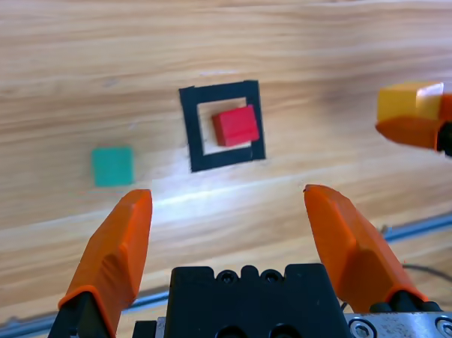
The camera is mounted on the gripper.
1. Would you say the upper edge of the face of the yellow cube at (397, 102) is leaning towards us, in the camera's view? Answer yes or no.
yes
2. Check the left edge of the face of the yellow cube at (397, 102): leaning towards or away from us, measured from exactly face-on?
away
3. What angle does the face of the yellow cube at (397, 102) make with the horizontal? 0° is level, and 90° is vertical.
81 deg
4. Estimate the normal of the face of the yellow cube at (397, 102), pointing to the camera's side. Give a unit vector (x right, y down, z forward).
[-0.88, 0.26, -0.39]
